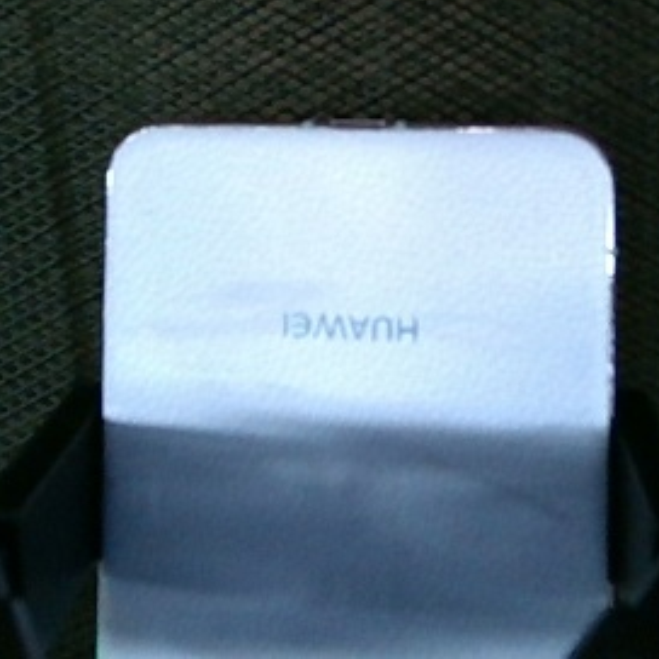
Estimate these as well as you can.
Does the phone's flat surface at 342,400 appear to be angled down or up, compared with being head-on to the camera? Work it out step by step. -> Normal (right, down, forward): [-0.14, 0.24, -0.96]
Result: Down.
